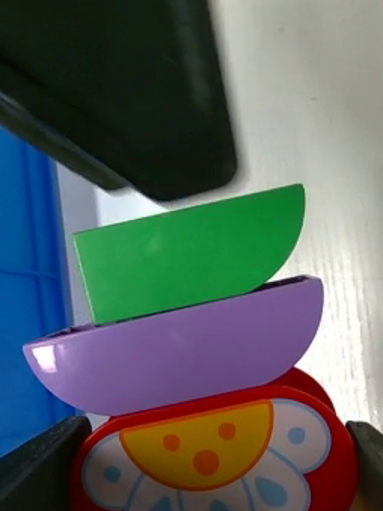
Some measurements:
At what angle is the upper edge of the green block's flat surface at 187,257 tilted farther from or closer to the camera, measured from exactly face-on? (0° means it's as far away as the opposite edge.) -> 0 deg
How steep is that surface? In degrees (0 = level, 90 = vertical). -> 24 deg
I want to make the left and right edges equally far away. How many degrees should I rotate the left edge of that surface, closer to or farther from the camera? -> Turn it 5 deg closer to the camera
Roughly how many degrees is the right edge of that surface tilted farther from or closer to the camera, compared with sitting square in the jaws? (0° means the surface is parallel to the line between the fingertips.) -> 0 deg
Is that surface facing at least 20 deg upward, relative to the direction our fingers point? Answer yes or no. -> Yes
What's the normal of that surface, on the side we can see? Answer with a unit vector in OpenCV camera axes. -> x=-0.09, y=0.00, z=-1.00
